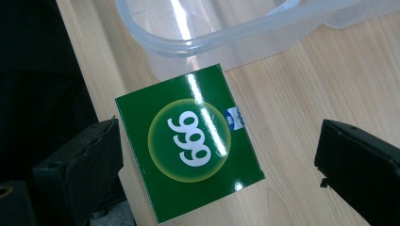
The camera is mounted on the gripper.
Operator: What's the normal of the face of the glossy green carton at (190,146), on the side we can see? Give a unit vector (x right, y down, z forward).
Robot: (0.09, -0.14, -0.99)
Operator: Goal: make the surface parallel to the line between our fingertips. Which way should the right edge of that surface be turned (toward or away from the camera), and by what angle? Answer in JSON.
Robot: {"turn": "toward", "degrees": 5}
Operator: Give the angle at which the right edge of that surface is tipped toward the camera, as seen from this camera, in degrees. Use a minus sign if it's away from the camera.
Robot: -3
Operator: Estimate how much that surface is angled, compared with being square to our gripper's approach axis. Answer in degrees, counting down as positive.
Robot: -26
